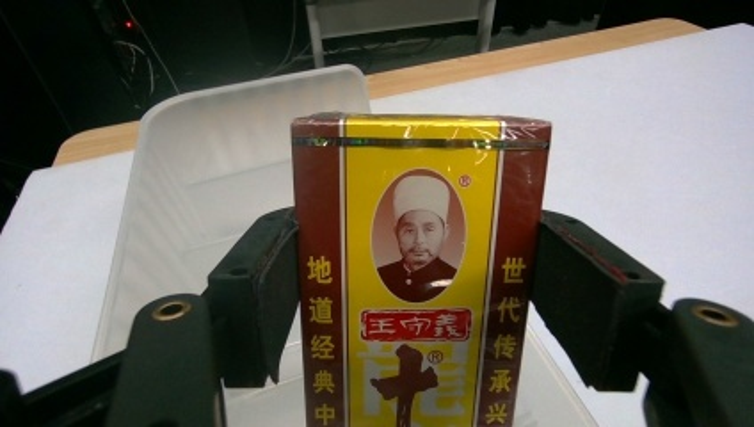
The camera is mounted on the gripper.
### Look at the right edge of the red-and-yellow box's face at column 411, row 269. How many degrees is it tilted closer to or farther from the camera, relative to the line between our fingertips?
0°

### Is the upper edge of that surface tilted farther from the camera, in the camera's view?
no

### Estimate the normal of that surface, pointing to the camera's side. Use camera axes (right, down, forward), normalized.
[0.00, 0.27, -0.96]

